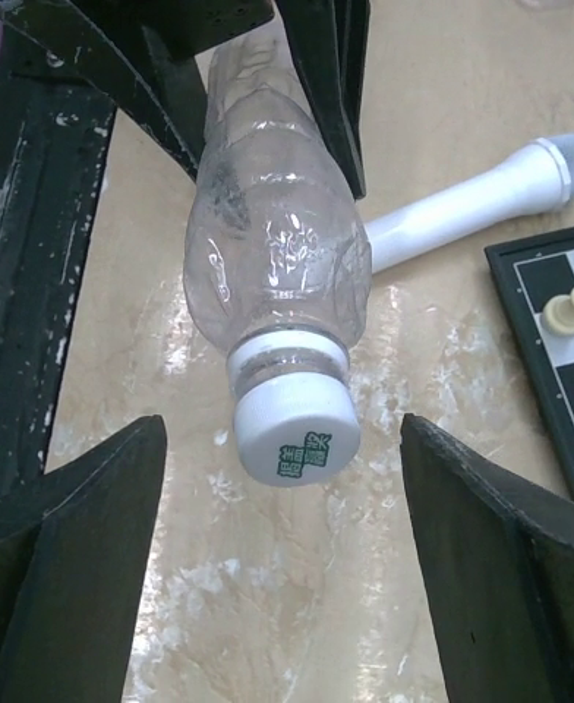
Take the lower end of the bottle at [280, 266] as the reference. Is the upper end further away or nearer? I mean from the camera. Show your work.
Ends: upper [256, 20]; lower [302, 485]
Axis, lower to upper (right, down, forward): x=-0.09, y=-0.87, z=0.49
Result: Further away
